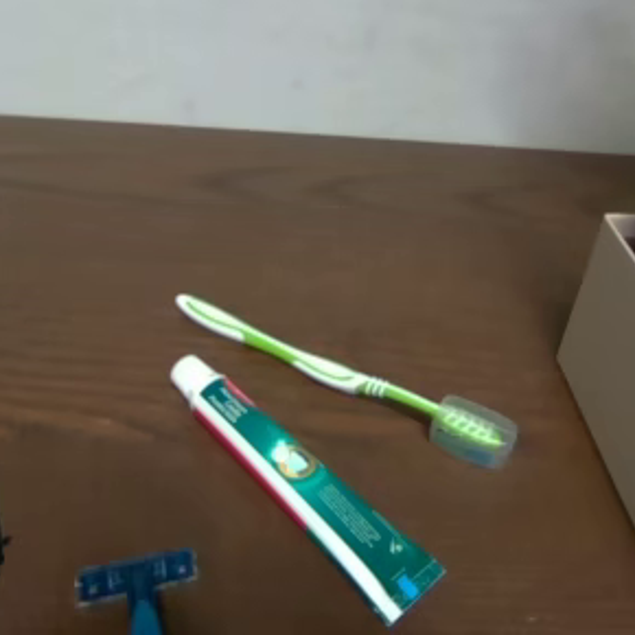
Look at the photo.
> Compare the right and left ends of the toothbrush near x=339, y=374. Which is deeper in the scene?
Left
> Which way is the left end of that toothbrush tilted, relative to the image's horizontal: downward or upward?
Up
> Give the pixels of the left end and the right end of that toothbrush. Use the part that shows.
x=173, y=304 and x=512, y=446
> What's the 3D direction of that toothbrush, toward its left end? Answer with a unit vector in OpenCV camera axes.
x=-0.86, y=-0.33, z=0.39
